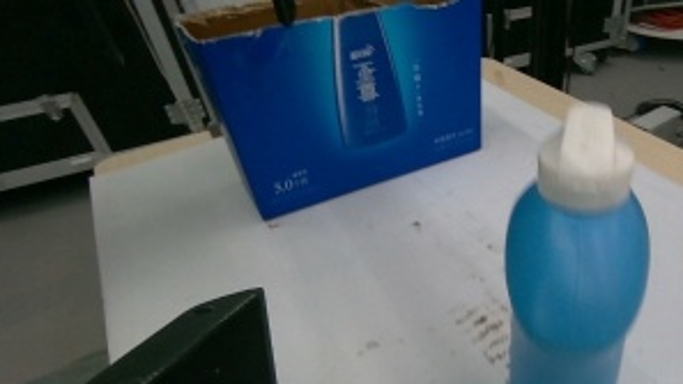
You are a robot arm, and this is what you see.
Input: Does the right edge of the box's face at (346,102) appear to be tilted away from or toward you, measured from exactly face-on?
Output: away
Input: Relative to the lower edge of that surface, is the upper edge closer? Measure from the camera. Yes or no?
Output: yes
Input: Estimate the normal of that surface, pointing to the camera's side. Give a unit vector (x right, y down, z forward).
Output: [0.33, 0.45, -0.83]
